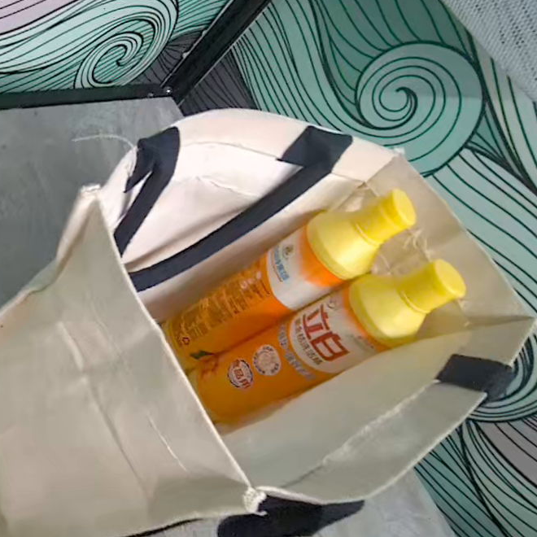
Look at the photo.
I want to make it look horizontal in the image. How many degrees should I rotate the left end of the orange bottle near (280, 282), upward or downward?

turn it 32 degrees up

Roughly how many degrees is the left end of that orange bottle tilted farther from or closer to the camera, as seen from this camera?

23 degrees farther

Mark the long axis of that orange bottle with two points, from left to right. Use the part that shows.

(172, 350) and (410, 200)

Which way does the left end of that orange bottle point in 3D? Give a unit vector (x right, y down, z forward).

[-0.75, 0.53, 0.38]

